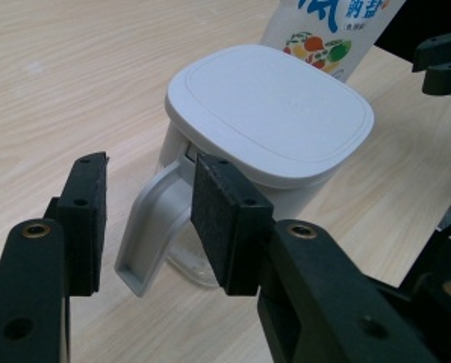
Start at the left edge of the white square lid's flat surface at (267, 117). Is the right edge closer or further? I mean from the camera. further
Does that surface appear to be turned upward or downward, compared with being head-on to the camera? up
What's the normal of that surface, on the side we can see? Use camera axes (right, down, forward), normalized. x=0.32, y=-0.62, z=-0.71
